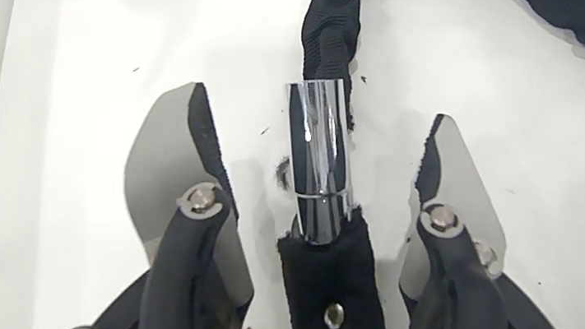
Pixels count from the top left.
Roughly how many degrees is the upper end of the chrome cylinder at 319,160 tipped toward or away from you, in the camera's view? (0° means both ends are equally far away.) 1 degree away
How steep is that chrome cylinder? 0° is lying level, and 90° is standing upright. 20 degrees
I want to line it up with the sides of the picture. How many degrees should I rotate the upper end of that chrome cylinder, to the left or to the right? Turn it 4 degrees right
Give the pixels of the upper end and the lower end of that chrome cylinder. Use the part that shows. 313,79 and 325,244
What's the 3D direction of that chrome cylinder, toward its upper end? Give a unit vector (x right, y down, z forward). [-0.07, -1.00, 0.01]
